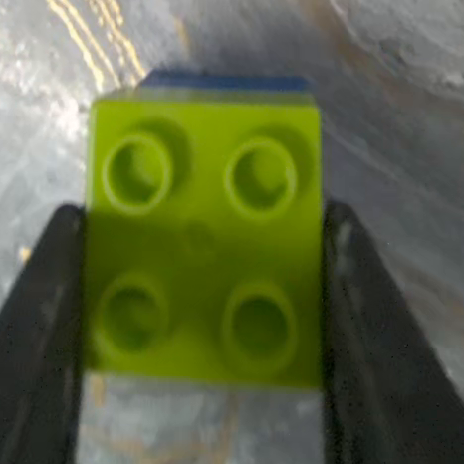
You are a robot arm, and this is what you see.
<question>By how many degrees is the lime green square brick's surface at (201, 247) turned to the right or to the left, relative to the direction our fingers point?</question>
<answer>7° left</answer>
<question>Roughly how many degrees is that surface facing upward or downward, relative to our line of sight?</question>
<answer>17° down</answer>
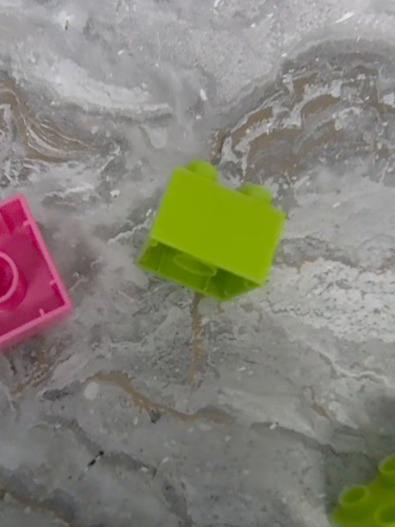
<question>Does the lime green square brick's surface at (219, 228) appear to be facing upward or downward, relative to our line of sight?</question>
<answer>Up</answer>
